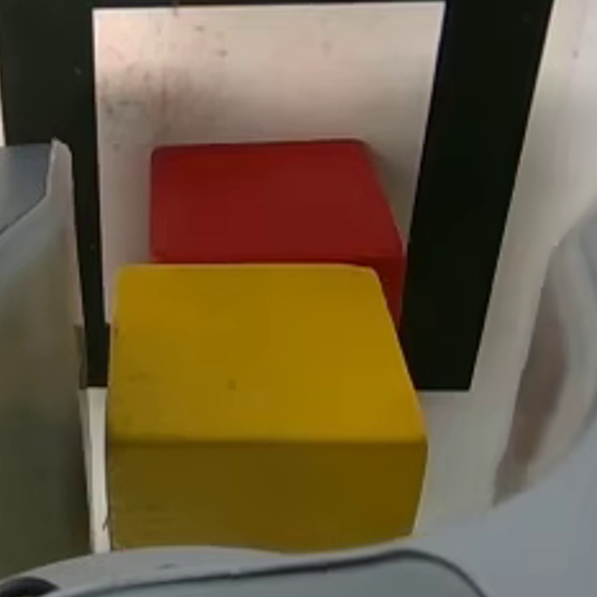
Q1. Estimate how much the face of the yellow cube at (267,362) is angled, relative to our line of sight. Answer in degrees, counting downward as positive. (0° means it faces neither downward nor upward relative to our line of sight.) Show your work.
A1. Normal (right, down, forward): (0.07, -0.78, -0.62)
Result: -48

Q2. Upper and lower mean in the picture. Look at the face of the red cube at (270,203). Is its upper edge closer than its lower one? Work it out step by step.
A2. Normal (right, down, forward): (0.06, -0.79, -0.61)
Result: nope

